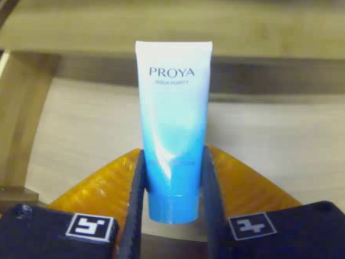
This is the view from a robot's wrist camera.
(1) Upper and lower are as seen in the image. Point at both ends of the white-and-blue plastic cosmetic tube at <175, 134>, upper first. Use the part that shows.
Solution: <179, 41> and <171, 224>
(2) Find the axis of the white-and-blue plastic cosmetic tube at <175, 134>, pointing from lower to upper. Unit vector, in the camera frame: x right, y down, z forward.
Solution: [0.03, -0.95, -0.30]
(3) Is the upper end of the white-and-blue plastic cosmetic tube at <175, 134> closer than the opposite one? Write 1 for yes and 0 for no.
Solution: 1
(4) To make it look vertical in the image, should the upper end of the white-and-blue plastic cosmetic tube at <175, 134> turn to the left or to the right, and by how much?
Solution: turn it 2 deg left
